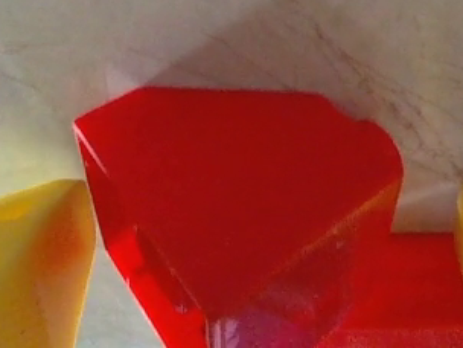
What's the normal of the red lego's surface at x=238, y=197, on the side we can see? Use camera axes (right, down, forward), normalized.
(-0.01, -0.57, -0.82)
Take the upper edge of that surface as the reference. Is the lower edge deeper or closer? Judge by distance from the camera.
Closer.
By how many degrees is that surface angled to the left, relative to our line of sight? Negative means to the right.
0
